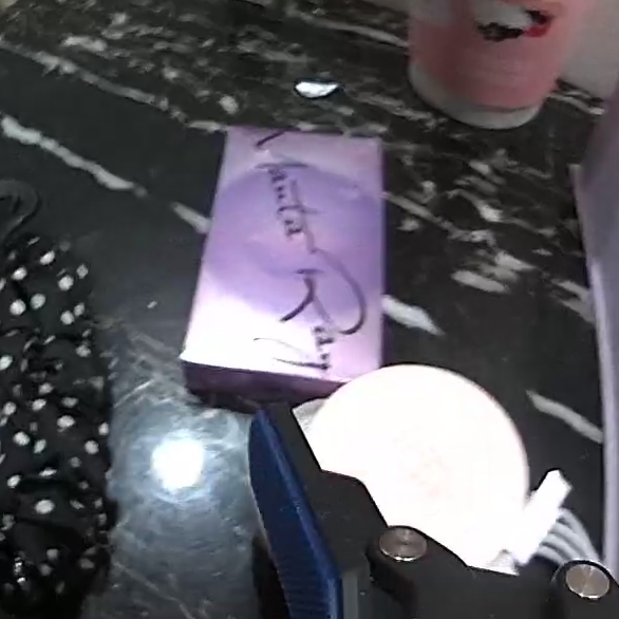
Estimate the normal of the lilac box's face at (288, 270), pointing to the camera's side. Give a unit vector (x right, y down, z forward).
[0.10, -0.54, -0.83]

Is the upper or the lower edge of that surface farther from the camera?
Upper

